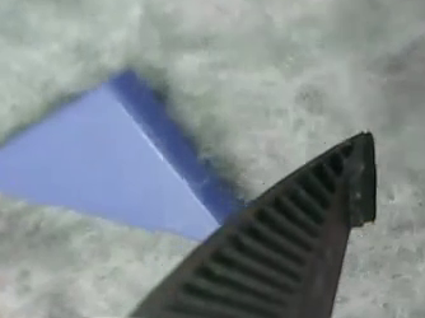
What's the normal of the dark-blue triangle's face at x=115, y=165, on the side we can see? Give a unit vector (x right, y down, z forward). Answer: (-0.33, 0.44, -0.83)
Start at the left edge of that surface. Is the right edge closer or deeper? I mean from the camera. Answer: closer
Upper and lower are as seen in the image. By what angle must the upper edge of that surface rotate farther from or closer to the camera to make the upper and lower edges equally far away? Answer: turn it farther from the camera by 30°
